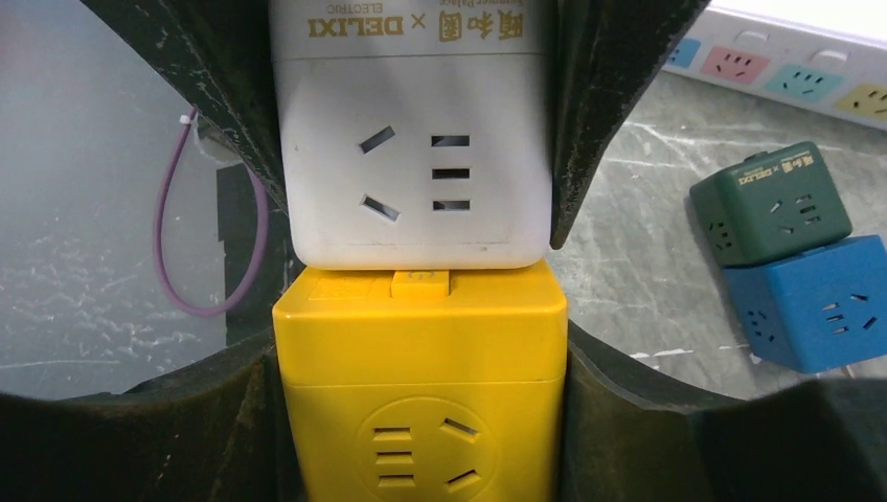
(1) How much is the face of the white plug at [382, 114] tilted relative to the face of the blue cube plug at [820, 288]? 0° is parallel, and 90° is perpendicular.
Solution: 21°
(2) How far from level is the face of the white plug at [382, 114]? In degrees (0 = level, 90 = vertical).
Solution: 28°
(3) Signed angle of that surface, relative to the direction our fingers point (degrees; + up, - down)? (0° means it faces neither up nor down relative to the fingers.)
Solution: 35
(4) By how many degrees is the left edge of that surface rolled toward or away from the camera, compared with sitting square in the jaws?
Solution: 0°
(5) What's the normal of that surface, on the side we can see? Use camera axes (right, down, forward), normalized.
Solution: (-0.02, 0.26, -0.97)
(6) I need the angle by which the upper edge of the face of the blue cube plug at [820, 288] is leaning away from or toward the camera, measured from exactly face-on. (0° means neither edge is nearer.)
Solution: 0°
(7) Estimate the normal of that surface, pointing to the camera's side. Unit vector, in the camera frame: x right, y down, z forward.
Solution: (-0.19, -0.07, -0.98)
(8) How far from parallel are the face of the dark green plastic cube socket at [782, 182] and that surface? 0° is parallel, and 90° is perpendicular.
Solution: 1°
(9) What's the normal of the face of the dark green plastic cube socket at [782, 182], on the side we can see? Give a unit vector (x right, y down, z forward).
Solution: (-0.20, -0.05, -0.98)
